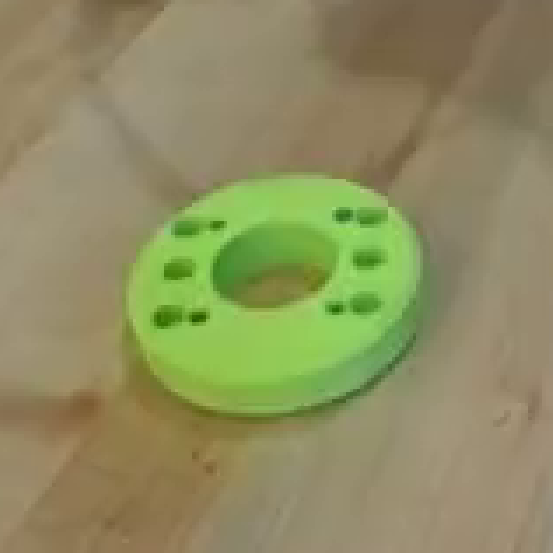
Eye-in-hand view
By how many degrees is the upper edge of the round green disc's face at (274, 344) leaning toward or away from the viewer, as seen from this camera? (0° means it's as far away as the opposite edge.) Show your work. Normal (right, down, forward): [-0.15, -0.69, -0.71]
Result: Away by 41°.
